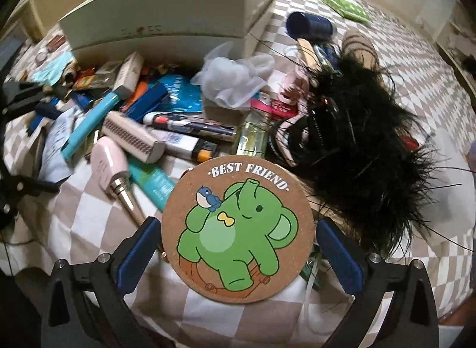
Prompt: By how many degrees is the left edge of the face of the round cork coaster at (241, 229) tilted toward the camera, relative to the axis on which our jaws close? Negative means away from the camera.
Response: -1

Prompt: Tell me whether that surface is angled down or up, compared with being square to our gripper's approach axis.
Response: up

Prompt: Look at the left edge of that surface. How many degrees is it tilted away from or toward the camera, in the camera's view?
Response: away by 1 deg

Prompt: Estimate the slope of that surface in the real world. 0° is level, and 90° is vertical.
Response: 6 deg

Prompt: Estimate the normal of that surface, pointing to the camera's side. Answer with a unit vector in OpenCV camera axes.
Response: x=-0.03, y=-0.23, z=-0.97

